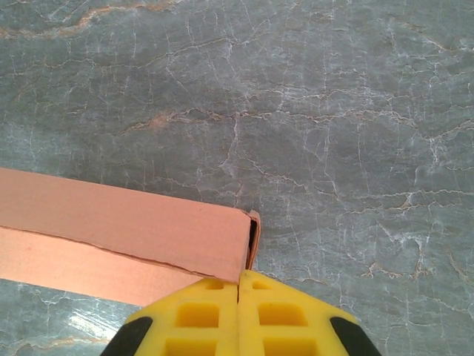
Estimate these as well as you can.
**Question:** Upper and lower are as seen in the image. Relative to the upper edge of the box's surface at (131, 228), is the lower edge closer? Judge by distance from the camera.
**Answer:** yes

